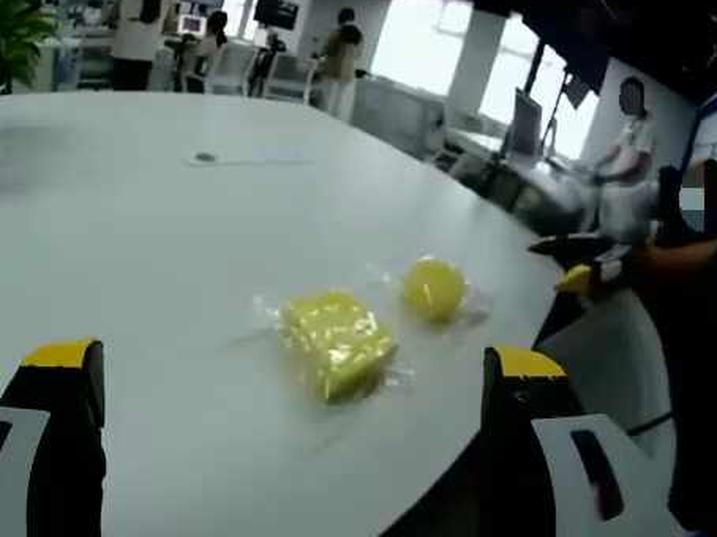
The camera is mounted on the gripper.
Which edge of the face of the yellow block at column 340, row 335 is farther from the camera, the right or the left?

The right edge.

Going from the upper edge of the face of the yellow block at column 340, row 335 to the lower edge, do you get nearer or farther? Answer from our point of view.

Nearer.

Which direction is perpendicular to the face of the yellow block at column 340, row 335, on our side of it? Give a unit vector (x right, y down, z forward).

[0.36, -0.73, -0.58]

